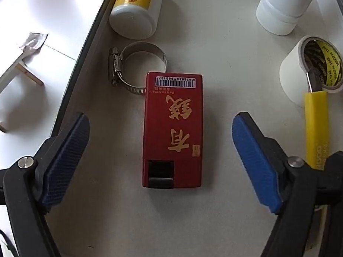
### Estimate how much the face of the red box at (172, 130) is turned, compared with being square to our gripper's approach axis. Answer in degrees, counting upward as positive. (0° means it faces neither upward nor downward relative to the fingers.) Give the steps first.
Normal (right, down, forward): [0.05, -0.12, -0.99]
Fingers: [-0.05, -0.55, 0.83]
Result: 40

